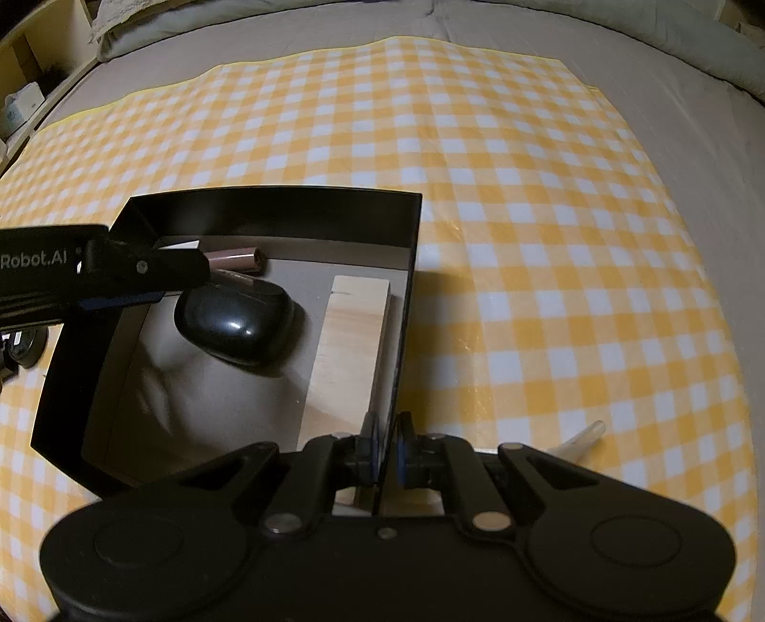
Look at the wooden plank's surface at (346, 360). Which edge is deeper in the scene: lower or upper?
The upper edge.
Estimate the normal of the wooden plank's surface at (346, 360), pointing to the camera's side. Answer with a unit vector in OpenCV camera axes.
[-0.06, -0.45, -0.89]
